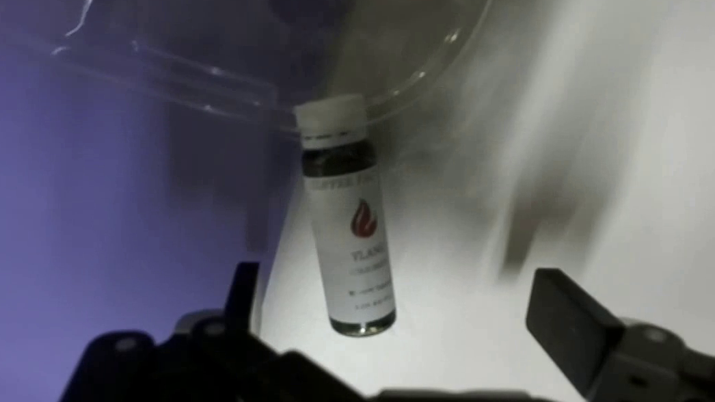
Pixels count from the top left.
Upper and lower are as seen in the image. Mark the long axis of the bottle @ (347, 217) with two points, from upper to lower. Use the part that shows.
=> (330, 98) and (365, 335)
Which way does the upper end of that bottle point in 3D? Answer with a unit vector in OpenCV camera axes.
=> [-0.14, -0.97, -0.21]
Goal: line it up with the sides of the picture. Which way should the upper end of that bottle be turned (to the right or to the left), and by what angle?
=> turn it 8 degrees to the right
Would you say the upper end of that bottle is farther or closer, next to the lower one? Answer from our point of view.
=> closer
